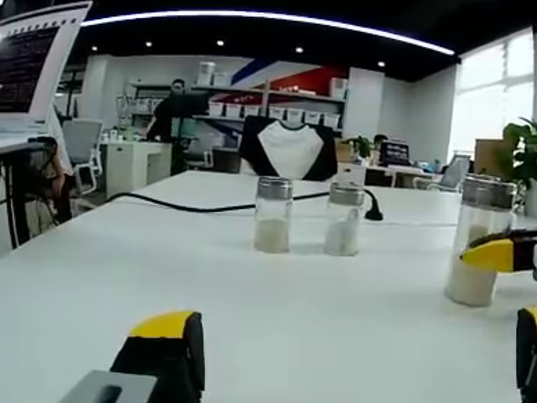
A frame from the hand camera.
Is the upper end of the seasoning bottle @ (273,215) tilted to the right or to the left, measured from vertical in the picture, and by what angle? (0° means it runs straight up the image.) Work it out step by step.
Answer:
Ends: upper (277,177); lower (269,253)
Result: 6 deg right
